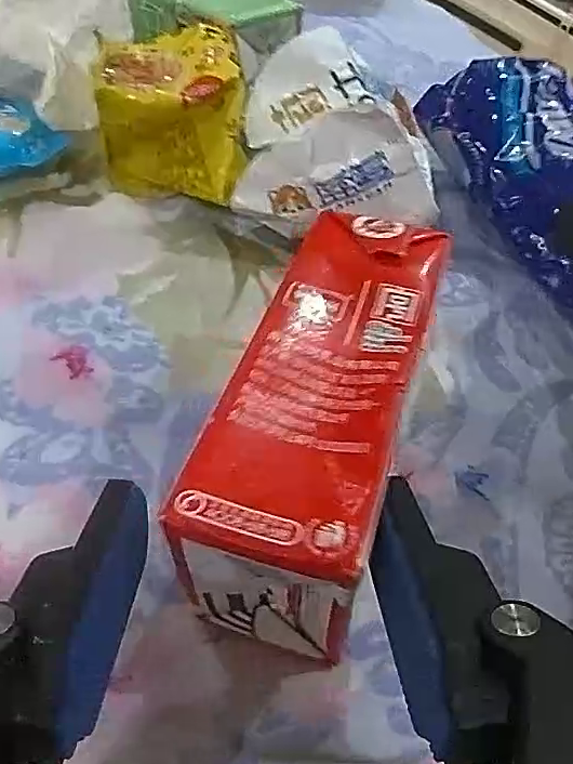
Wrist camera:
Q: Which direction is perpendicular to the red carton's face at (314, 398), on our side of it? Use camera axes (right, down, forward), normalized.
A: (-0.01, -0.63, -0.78)
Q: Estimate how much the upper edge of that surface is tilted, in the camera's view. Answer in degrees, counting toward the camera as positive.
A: -37
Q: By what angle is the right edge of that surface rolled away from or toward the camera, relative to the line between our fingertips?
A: Toward the camera by 4 degrees
